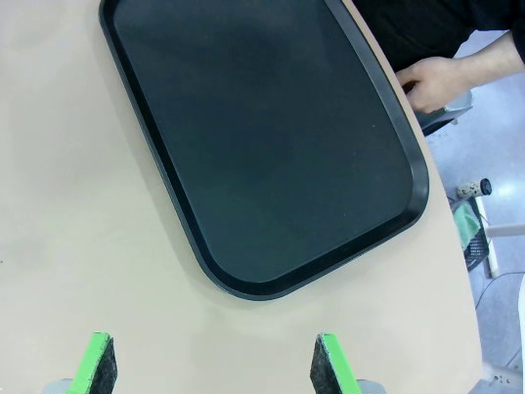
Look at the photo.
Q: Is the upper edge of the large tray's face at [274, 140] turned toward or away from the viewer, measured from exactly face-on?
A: away from the viewer
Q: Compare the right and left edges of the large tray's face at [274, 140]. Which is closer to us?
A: the left edge
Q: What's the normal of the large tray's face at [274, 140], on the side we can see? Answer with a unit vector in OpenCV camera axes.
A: x=0.32, y=-0.17, z=-0.93
